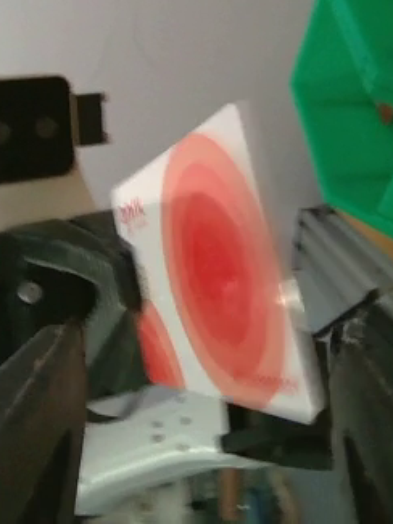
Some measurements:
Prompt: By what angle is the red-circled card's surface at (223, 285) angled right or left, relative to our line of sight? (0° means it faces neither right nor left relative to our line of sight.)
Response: Left by 64 degrees

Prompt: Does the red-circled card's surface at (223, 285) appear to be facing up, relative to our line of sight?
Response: No

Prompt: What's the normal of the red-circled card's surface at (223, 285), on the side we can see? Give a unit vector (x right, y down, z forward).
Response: (-0.89, 0.21, -0.40)

